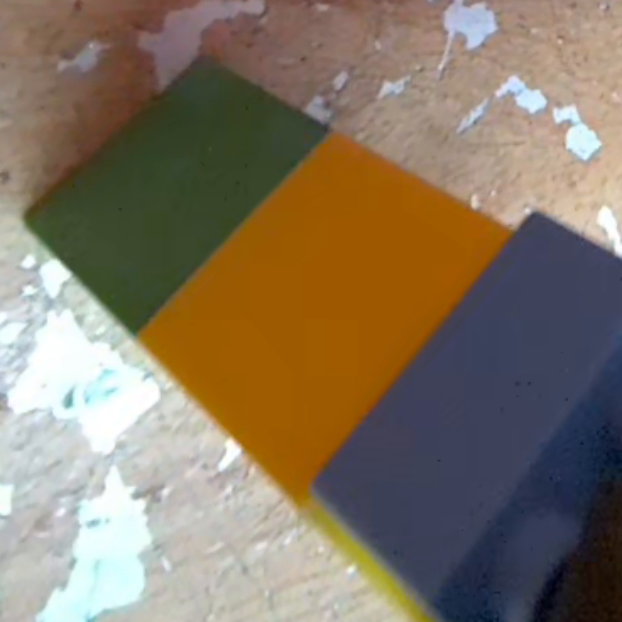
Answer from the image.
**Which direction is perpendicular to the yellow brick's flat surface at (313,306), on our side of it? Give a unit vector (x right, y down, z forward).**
(-0.50, -0.51, -0.70)

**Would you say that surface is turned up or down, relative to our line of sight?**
Up

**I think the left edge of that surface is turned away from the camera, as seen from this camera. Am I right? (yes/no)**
Yes

